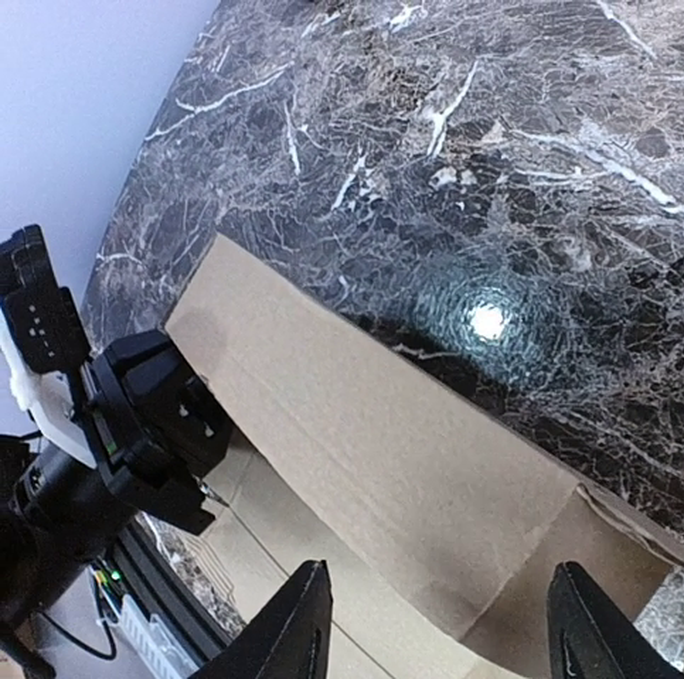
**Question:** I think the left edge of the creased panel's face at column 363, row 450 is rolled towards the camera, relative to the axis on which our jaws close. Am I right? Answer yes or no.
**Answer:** no

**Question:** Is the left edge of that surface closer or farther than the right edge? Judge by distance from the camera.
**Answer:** farther

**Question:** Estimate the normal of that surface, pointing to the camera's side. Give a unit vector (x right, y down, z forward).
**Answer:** x=-0.57, y=-0.33, z=-0.75

